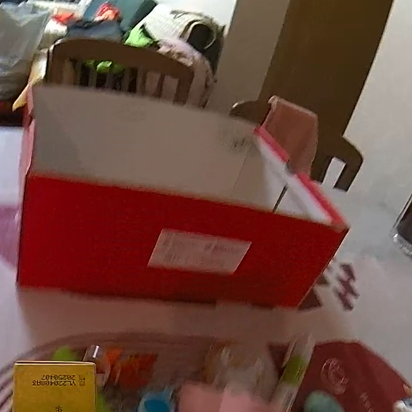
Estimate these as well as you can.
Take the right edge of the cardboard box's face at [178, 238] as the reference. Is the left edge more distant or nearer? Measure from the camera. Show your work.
Normal (right, down, forward): (0.28, 0.61, -0.74)
Result: Nearer.
